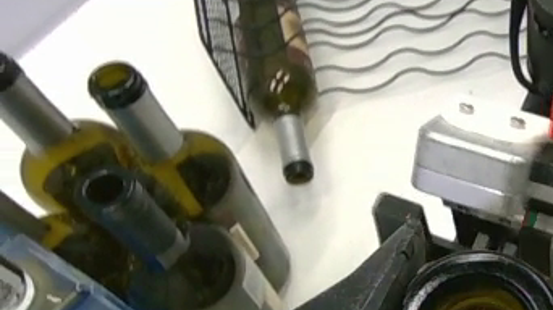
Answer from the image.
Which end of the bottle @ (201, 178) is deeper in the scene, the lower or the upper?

Lower

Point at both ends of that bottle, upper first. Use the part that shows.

(95, 69) and (296, 276)

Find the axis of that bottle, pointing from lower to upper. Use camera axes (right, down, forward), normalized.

(-0.39, -0.56, -0.73)

